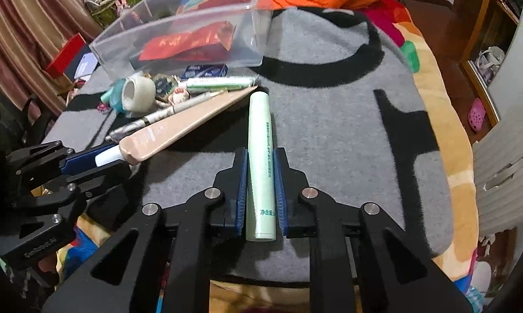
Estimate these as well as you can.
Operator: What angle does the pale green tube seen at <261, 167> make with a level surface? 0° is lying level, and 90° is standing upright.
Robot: 7 degrees
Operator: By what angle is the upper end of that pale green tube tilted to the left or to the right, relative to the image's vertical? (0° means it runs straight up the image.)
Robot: to the left by 1 degree
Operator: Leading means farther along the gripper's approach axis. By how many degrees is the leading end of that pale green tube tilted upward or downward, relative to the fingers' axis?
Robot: upward by 26 degrees
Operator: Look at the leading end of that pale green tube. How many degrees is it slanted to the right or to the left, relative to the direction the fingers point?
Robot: to the left by 1 degree
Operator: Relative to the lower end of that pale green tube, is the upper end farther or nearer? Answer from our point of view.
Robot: farther
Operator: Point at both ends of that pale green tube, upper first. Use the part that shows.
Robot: <259, 91> and <262, 241>
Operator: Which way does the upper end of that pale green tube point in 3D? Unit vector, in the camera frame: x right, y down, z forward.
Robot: (-0.02, -0.83, 0.56)
